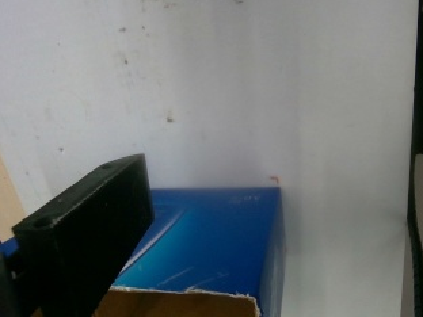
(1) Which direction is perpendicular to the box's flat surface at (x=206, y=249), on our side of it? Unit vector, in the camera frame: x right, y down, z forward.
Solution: (-0.12, -0.94, -0.32)
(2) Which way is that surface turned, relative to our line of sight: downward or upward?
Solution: up
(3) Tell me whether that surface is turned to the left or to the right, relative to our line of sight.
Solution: left
